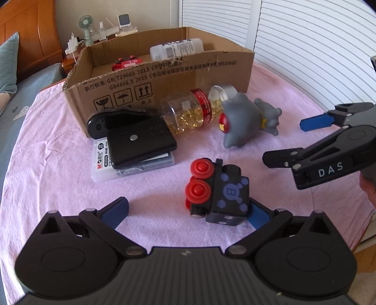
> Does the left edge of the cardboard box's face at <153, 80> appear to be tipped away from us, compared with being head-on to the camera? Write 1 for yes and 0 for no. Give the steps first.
Normal (right, down, forward): (0.42, 0.70, -0.58)
Result: 0
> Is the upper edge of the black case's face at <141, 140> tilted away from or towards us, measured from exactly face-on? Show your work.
Normal (right, down, forward): (0.02, -0.60, -0.80)
Result: away
